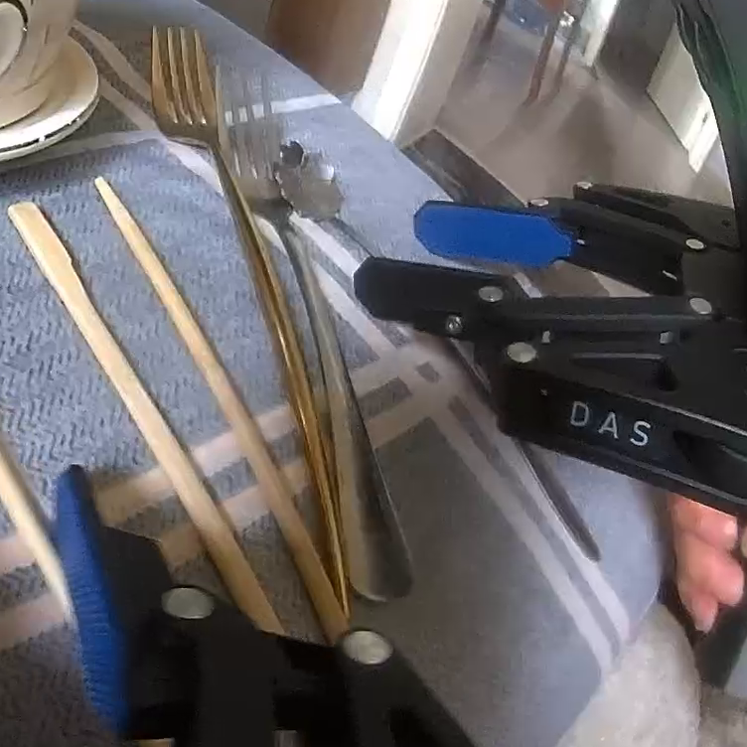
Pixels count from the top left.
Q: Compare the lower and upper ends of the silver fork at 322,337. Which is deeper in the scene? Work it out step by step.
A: Ends: upper 222,84; lower 380,602
Axis, lower to upper (right, down, forward): [-0.30, -0.85, 0.44]
Result: Upper.
